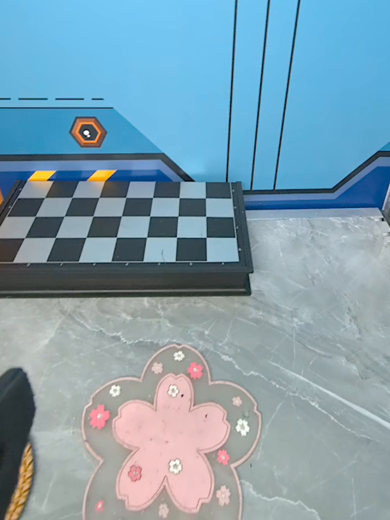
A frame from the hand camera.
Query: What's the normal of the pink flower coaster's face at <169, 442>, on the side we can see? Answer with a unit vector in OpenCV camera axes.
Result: x=-0.01, y=-0.68, z=-0.74
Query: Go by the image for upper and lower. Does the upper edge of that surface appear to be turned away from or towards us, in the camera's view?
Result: Away
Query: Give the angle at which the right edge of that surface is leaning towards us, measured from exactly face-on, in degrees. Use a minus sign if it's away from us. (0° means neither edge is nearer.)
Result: 4
